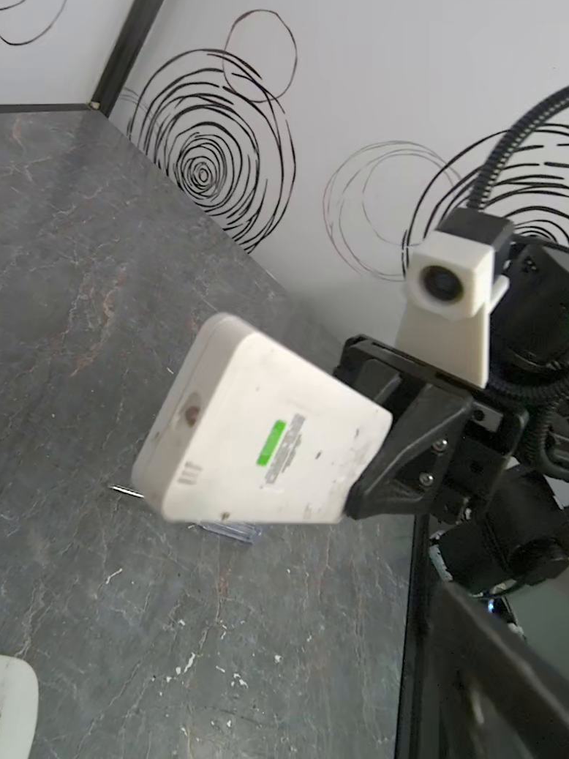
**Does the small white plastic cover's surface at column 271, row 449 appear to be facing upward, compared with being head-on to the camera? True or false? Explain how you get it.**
Normal (right, down, forward): x=0.77, y=0.38, z=-0.51
Result: False

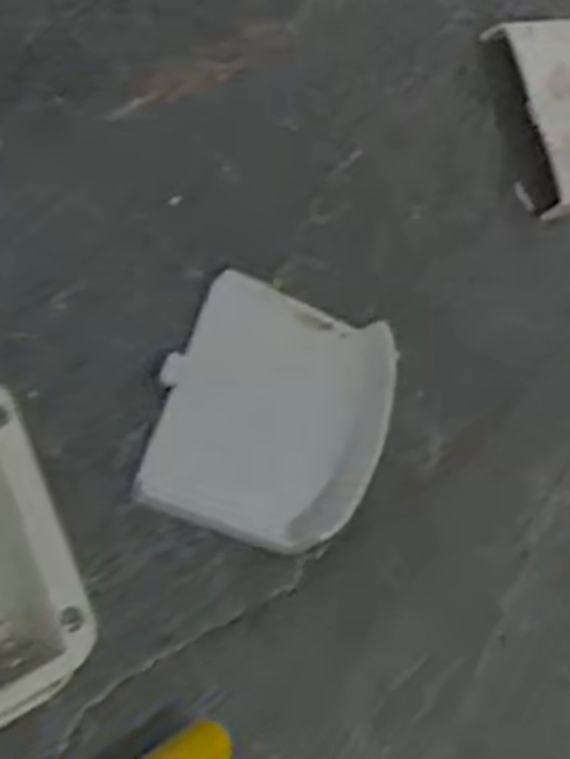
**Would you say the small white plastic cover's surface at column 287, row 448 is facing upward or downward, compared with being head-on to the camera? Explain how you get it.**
Normal (right, down, forward): x=0.56, y=-0.32, z=-0.76
Result: Up

